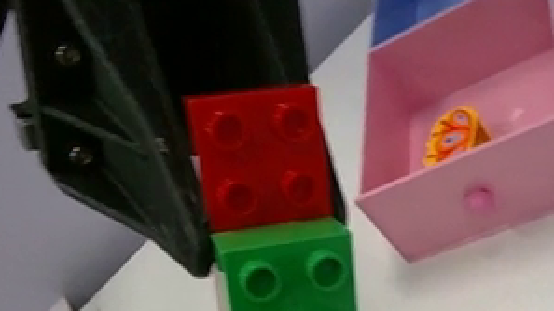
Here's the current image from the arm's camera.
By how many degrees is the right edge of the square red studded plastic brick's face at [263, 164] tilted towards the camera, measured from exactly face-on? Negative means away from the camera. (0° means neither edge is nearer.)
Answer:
-8
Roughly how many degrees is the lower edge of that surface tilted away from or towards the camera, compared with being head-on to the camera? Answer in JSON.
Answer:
{"direction": "away", "degrees": 3}
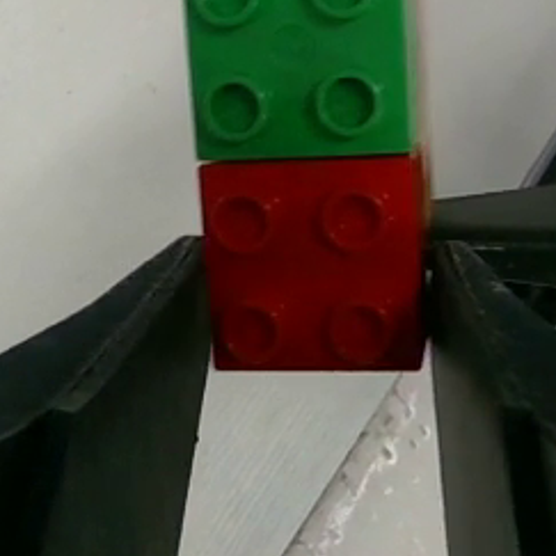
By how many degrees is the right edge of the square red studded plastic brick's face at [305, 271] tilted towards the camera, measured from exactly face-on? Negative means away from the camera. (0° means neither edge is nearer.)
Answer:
5
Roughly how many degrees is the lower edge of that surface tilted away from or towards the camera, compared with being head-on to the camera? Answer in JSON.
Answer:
{"direction": "away", "degrees": 19}
